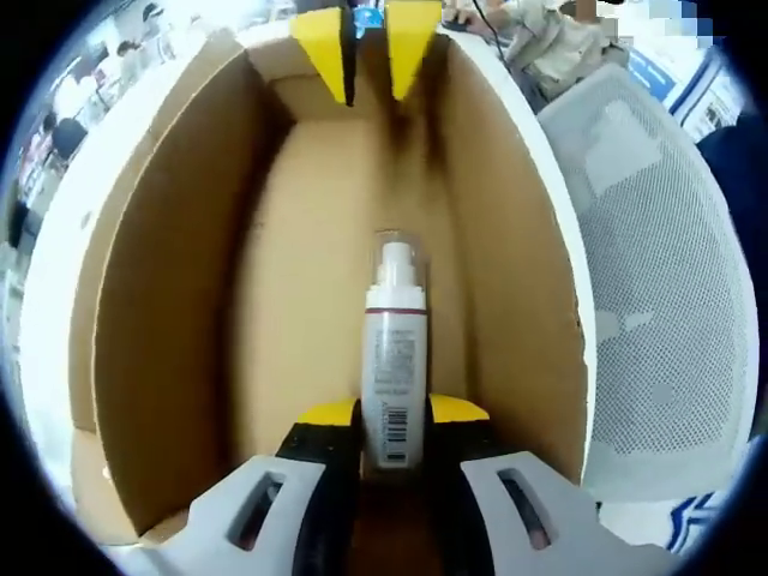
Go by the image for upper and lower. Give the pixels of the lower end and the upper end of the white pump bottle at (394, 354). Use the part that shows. (393, 469) and (395, 238)
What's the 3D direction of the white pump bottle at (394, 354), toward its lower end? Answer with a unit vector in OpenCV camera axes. (-0.02, 0.93, -0.38)
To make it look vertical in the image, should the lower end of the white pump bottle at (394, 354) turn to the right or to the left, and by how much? 0 deg
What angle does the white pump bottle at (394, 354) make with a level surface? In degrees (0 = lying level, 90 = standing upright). 5 deg
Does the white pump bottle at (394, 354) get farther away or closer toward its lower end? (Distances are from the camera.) closer
